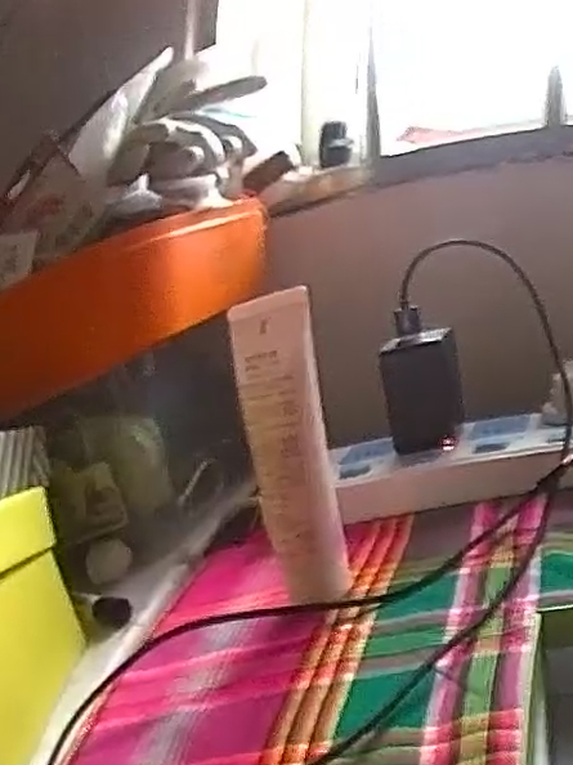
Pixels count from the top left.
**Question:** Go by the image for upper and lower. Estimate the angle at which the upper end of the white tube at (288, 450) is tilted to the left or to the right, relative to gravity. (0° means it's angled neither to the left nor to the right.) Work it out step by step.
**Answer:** Ends: upper (268, 294); lower (322, 604)
Axis, lower to upper (right, down, forward): [-0.22, -0.97, -0.08]
Up: [-0.25, -0.95, -0.17]
Result: 2 deg to the right.

